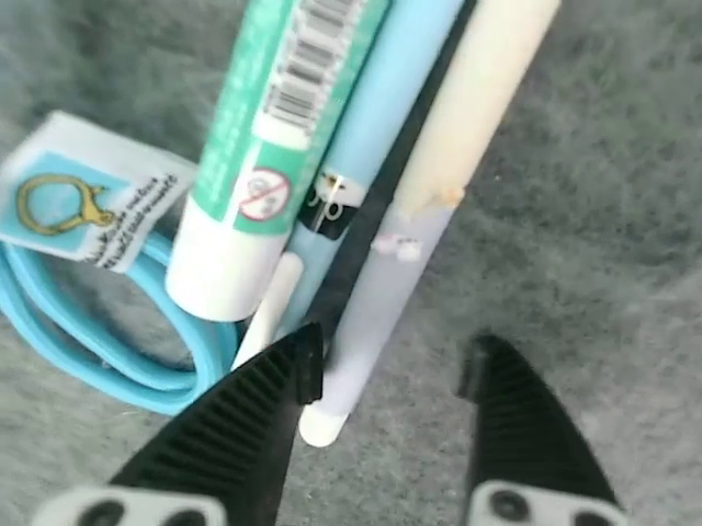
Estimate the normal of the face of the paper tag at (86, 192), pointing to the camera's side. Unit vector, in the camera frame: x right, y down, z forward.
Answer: [0.37, 0.58, -0.73]
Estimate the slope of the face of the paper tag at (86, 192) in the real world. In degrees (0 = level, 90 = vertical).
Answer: 25 degrees
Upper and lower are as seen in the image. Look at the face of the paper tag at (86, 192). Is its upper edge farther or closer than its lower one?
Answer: closer
